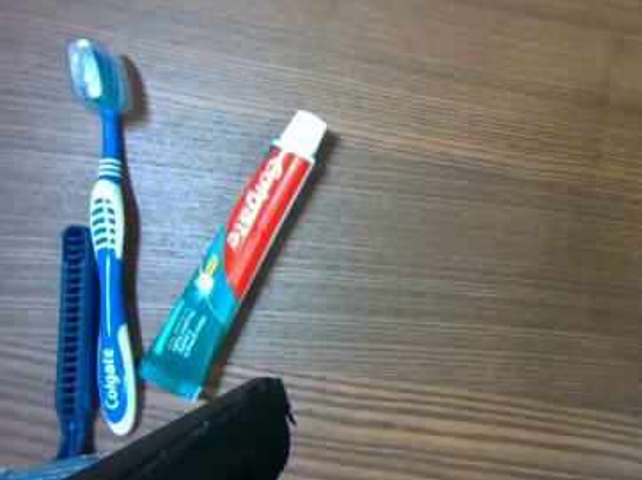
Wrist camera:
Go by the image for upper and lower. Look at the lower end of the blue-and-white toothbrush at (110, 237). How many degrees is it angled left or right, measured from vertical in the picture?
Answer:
Right by 2°.
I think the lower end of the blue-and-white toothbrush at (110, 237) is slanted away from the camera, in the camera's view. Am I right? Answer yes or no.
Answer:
No.
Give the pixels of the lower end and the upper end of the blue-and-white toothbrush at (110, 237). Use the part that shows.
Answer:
(115, 436) and (105, 41)
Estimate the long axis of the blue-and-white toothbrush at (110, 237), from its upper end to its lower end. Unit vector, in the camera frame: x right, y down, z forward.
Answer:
x=0.10, y=0.98, z=-0.19
